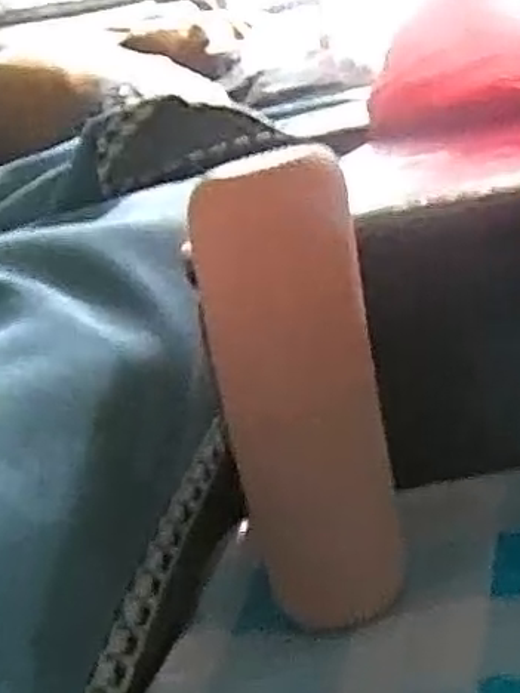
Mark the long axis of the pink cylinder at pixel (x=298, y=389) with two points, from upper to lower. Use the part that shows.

(x=271, y=151) and (x=341, y=627)

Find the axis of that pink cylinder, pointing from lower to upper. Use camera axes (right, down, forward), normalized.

(-0.19, -0.95, -0.25)

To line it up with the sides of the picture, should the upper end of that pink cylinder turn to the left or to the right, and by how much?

turn it 8° right

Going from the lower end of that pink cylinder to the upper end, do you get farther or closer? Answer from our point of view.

closer

